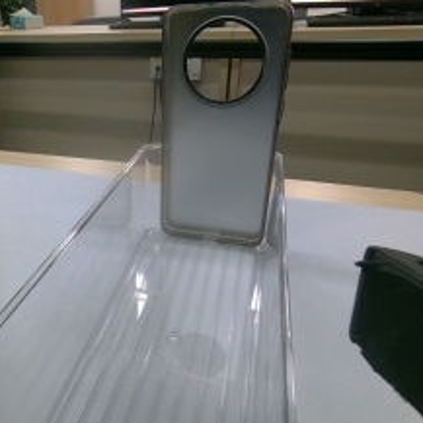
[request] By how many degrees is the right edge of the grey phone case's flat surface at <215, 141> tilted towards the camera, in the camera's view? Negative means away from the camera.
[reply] 7
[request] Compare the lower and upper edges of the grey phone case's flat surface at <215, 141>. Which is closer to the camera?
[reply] Upper
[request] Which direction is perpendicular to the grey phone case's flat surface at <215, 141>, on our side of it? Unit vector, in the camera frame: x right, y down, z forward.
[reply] [-0.14, 0.43, -0.89]
